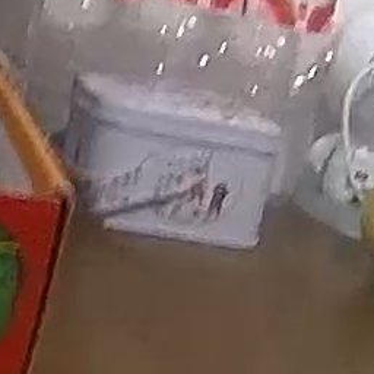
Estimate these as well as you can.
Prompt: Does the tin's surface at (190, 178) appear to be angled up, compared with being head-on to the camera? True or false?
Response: False

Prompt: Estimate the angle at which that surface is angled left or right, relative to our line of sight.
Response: Right by 23 degrees

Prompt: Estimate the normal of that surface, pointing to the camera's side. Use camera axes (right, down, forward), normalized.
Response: [0.38, 0.24, -0.89]

